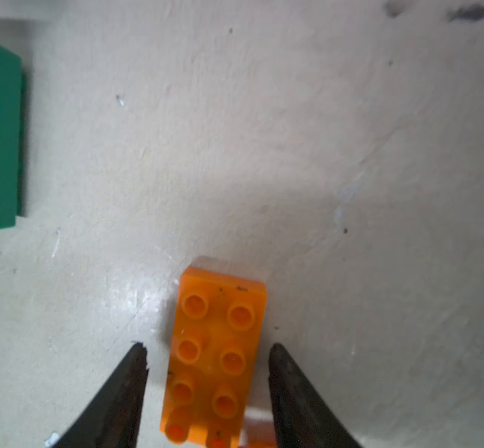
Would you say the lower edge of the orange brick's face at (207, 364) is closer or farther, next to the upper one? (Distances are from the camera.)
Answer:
farther
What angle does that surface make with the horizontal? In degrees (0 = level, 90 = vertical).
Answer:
1°
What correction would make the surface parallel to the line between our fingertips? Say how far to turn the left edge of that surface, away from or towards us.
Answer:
turn it towards us by 10°
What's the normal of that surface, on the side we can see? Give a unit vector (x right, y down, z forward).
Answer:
[-0.03, 0.12, -0.99]
